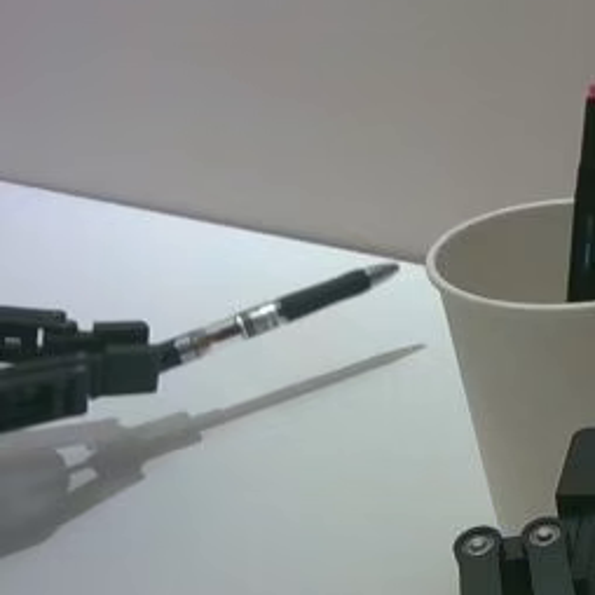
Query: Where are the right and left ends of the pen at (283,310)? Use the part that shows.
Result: (396,267) and (157,357)
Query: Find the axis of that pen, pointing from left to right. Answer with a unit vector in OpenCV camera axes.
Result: [0.90, -0.36, 0.25]
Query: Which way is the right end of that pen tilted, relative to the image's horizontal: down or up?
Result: up
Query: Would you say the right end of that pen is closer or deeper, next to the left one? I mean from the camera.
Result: deeper
